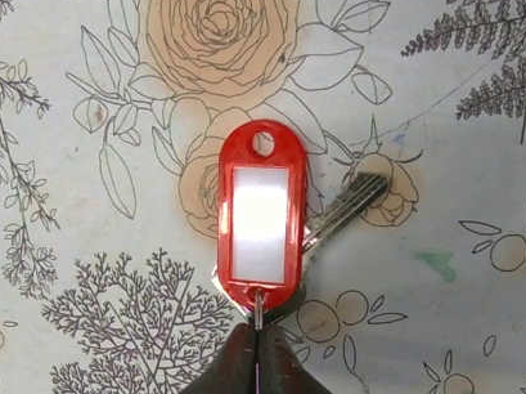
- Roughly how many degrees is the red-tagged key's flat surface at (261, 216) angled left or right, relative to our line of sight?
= left by 10 degrees
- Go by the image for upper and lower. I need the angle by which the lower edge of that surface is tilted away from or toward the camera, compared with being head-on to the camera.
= away from the camera by 8 degrees
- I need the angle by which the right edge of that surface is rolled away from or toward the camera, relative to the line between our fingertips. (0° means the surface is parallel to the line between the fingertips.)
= toward the camera by 10 degrees
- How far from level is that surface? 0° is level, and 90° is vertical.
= 4 degrees
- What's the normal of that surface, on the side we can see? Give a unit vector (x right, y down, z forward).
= (-0.17, 0.10, -0.98)
